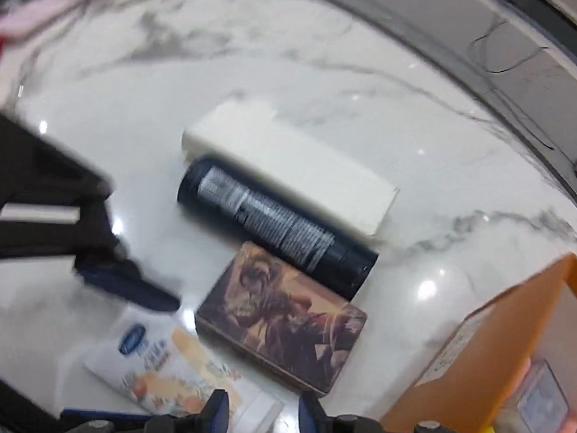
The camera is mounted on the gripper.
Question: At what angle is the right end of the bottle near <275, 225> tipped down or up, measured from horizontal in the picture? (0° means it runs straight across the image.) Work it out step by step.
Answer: Ends: right <364, 281>; left <185, 174>
Result: 31° down

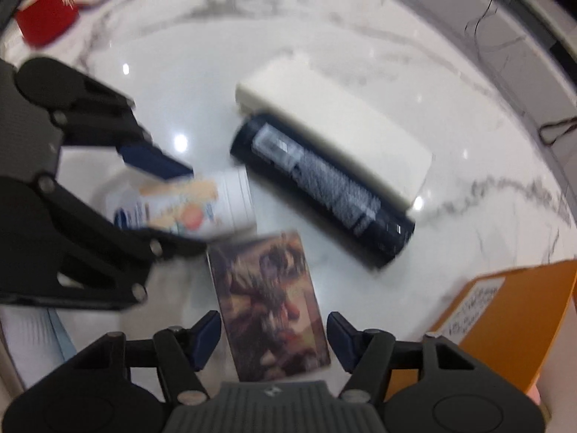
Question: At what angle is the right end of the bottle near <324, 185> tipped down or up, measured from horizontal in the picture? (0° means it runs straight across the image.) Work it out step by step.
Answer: Ends: right <402, 249>; left <241, 126>
Result: 37° down

